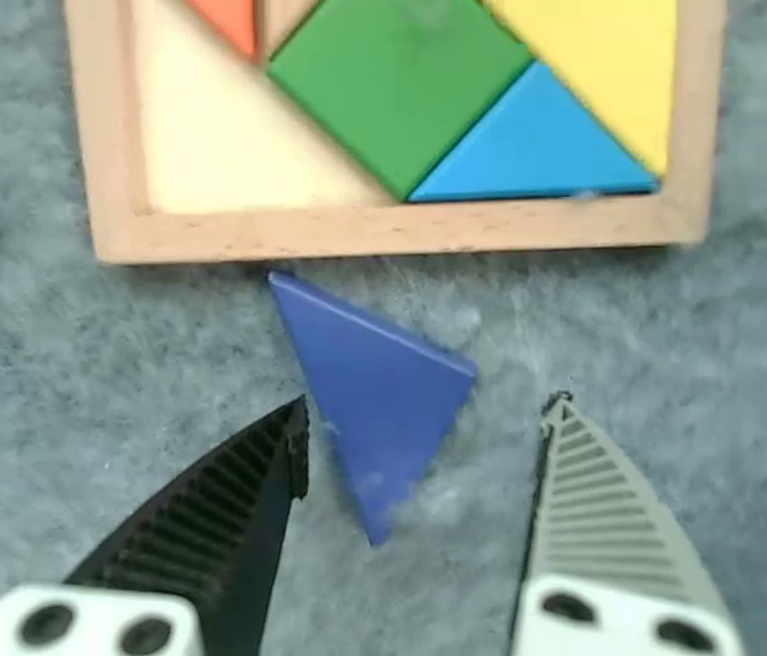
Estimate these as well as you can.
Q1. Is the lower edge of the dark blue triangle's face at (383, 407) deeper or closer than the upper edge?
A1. deeper

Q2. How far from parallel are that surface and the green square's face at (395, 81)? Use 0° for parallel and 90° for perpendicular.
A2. 1 degree

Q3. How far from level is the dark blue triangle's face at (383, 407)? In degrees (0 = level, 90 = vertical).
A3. 0 degrees

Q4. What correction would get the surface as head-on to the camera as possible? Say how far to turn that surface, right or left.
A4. turn it left by 5 degrees

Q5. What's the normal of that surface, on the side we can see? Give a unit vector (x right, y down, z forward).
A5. [0.08, 0.21, -0.97]

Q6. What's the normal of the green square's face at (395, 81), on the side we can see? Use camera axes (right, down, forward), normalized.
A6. [0.06, 0.20, -0.98]

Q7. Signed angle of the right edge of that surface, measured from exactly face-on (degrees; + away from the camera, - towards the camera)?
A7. 5

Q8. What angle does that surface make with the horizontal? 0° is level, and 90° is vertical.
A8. 1 degree

